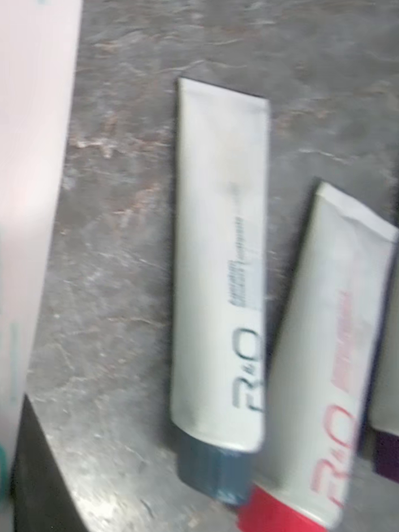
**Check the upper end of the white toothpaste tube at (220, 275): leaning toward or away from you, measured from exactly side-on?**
Away from me

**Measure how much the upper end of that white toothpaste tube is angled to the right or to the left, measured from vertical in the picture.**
2° to the right

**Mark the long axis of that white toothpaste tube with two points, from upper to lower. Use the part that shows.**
(228, 71) and (212, 497)

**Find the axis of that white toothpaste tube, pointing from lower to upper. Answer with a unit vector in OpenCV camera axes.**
(0.08, -0.98, 0.20)

